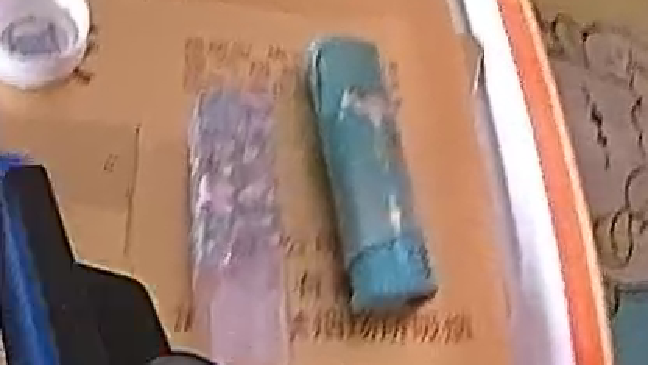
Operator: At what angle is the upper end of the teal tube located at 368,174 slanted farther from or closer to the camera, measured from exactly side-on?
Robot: 33 deg farther from the camera
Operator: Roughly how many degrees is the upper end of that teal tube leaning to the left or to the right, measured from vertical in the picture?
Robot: 11 deg to the left
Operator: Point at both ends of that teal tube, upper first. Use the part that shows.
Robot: 337,34 and 393,315
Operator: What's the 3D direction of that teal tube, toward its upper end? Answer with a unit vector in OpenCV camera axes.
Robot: x=-0.16, y=-0.83, z=0.53
